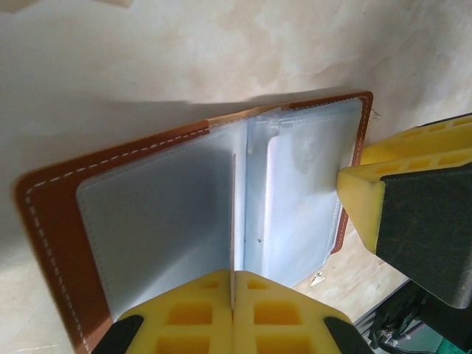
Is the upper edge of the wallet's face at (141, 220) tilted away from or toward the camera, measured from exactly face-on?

Toward the camera.

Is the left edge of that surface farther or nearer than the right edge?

Nearer.

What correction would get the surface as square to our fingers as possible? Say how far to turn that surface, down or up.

0 deg.

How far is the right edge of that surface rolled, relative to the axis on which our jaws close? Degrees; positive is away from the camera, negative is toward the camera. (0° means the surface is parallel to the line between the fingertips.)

32

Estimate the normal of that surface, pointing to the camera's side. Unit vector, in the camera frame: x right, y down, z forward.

(0.54, 0.37, -0.75)

